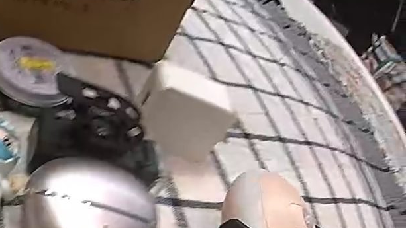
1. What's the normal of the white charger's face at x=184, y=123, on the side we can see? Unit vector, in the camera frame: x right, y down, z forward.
[0.22, 0.68, -0.70]
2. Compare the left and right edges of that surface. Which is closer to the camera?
Left
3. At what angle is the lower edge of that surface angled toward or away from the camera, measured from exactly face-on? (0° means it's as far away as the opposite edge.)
Away by 45 degrees
